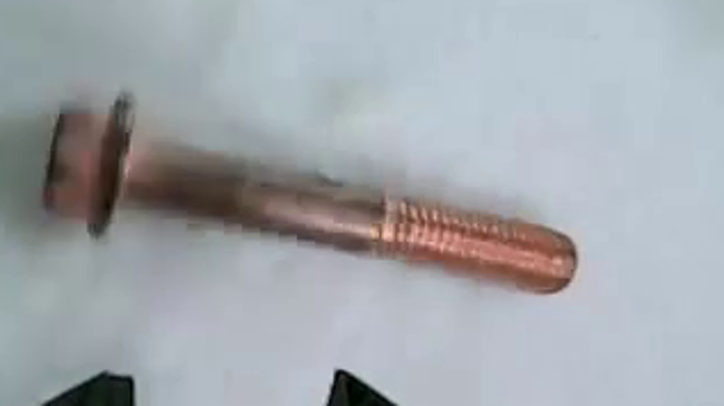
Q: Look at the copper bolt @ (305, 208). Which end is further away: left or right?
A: Right.
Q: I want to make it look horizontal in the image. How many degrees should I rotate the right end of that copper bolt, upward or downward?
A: Turn it 12° up.
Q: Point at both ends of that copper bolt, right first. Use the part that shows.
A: (575, 265) and (50, 153)
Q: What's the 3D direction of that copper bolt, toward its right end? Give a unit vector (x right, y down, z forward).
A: x=0.95, y=0.21, z=0.23
